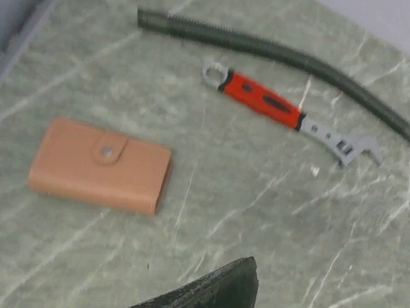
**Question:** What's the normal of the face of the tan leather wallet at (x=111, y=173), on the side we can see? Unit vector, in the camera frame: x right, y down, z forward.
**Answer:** (0.08, -0.37, -0.93)

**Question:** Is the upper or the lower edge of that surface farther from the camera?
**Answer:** the upper edge

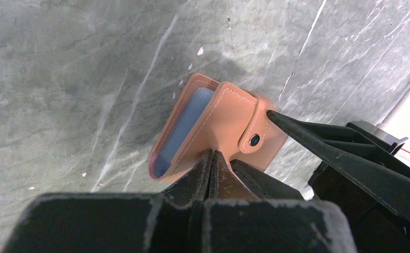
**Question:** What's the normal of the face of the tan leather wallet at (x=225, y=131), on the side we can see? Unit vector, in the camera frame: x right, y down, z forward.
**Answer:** (0.48, 0.55, -0.69)

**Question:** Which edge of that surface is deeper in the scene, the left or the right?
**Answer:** the right edge

